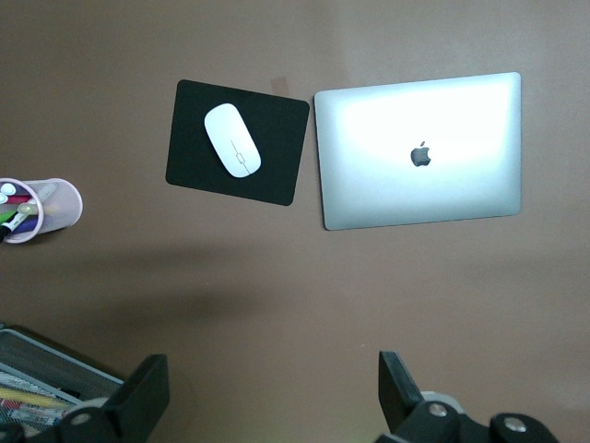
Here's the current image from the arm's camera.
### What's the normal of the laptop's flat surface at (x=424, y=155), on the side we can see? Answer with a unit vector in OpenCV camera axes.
[-0.05, 0.15, -0.99]

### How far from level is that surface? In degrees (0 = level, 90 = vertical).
0°

